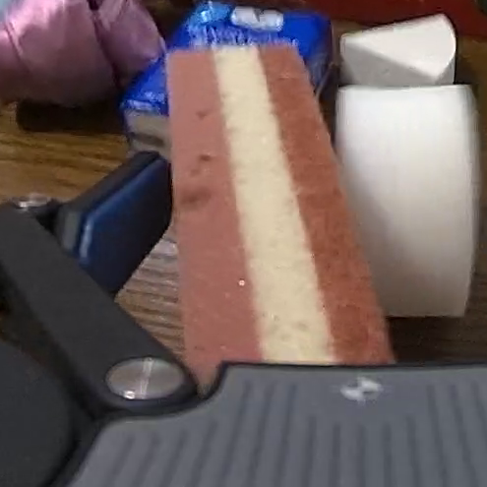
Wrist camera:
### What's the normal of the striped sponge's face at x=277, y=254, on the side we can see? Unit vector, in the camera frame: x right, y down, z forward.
[-0.17, -0.66, -0.73]

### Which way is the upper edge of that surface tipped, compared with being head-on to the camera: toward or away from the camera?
away from the camera

